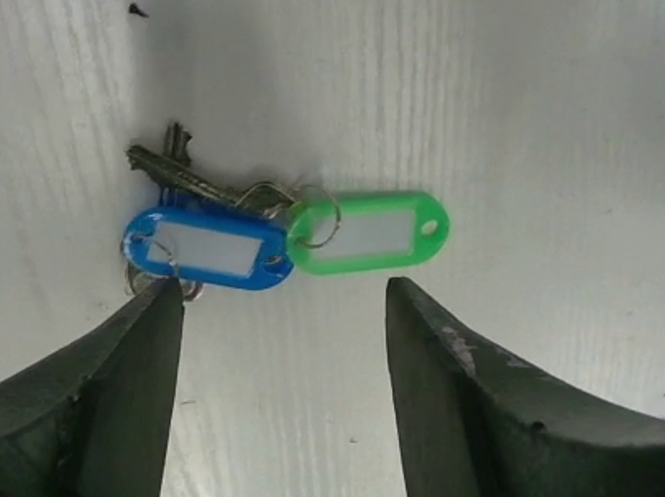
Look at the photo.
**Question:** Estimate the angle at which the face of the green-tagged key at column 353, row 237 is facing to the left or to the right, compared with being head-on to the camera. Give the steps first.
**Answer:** Normal (right, down, forward): [0.23, 0.51, -0.83]
Result: 17 degrees right

